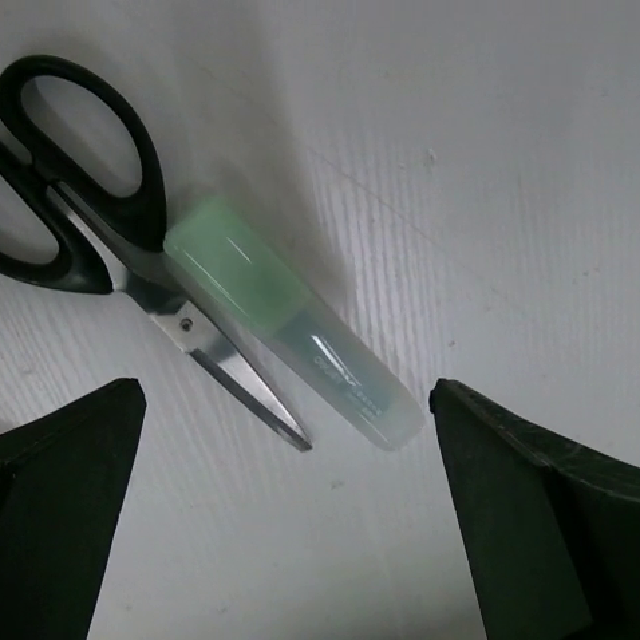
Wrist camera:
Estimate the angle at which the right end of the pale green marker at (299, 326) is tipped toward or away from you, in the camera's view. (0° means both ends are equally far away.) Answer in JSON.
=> {"direction": "away", "degrees": 31}
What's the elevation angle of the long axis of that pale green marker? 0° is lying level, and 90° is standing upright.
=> 6 degrees
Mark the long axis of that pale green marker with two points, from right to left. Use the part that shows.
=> (412, 437) and (184, 213)
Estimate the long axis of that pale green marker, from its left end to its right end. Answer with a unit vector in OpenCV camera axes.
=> (0.61, 0.62, 0.49)
